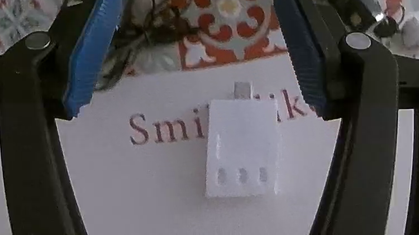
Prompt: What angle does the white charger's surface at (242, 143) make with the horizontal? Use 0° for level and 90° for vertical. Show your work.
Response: Normal (right, down, forward): x=0.07, y=-0.07, z=-1.00
Up: x=0.06, y=-0.09, z=-0.99
Result: 1°.

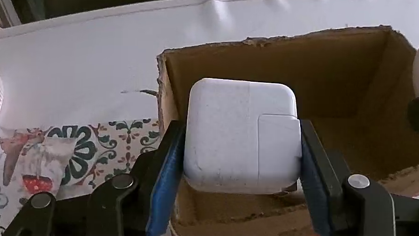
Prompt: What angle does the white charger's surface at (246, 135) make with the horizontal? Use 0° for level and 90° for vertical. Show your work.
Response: Normal (right, down, forward): x=0.01, y=-0.32, z=-0.95
Up: x=-0.08, y=-0.57, z=-0.82
Result: 17°.

